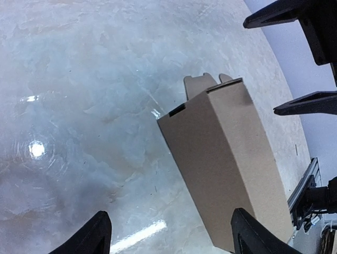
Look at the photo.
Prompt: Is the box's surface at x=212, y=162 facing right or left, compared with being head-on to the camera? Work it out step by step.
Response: Normal (right, down, forward): x=-0.79, y=0.35, z=-0.51
Result: left

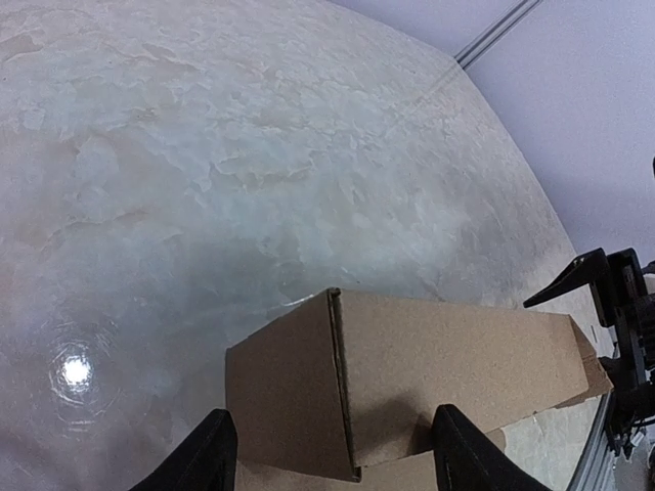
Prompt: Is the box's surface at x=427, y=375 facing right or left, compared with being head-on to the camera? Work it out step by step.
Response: Normal (right, down, forward): x=0.54, y=-0.44, z=-0.72
Result: right

